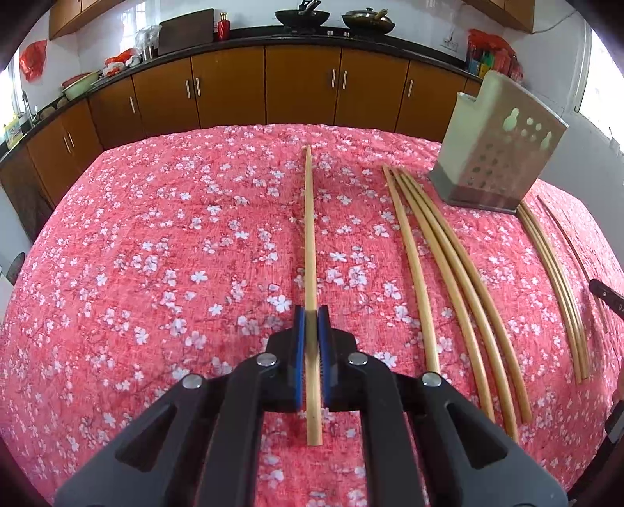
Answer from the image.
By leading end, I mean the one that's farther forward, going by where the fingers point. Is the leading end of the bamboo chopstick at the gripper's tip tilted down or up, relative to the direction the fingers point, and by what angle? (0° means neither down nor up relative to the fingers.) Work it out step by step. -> Ends: upper (307, 145); lower (314, 445)
Axis, lower to upper (right, down, forward): x=-0.02, y=-0.78, z=0.63
Fingers: x=-0.01, y=-0.26, z=0.97
Result: up by 36°
